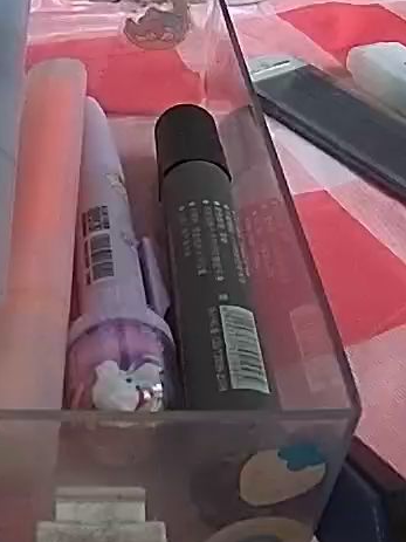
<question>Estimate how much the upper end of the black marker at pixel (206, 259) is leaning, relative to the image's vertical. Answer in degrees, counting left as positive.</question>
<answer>9</answer>
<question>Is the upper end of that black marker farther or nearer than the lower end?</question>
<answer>farther</answer>
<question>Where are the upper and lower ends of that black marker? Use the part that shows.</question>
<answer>(181, 104) and (228, 414)</answer>
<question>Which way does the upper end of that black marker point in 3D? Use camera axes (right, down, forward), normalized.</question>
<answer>(-0.09, -0.60, 0.80)</answer>
